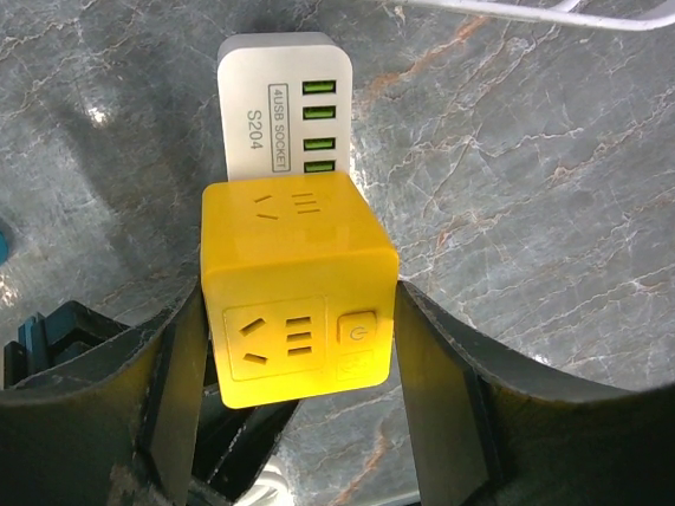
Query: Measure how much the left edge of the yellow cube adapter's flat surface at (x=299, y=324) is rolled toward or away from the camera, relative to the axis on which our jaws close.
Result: Toward the camera by 10 degrees
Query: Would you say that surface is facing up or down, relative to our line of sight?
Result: Down
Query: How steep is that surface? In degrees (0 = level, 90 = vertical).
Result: 6 degrees
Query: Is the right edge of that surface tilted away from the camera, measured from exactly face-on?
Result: Yes
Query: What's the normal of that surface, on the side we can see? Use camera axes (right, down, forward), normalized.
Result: x=0.23, y=0.41, z=-0.88
